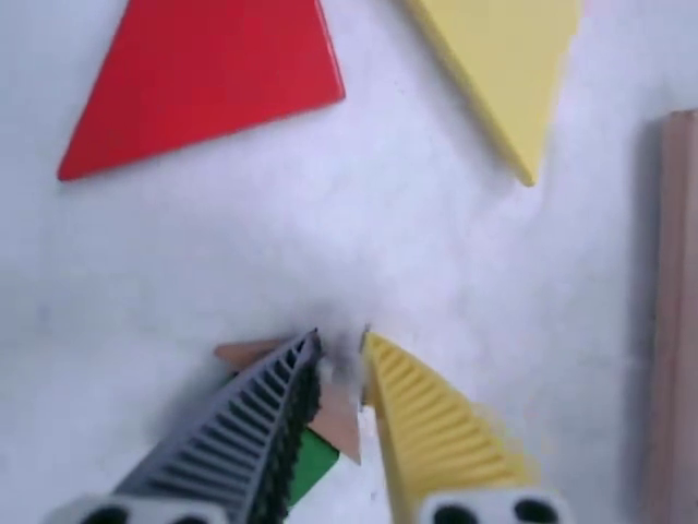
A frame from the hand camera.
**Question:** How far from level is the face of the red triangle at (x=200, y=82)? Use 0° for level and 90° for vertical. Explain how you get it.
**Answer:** Normal (right, down, forward): x=-0.03, y=0.23, z=-0.97
Up: x=0.01, y=0.22, z=-0.98
Result: 3 degrees

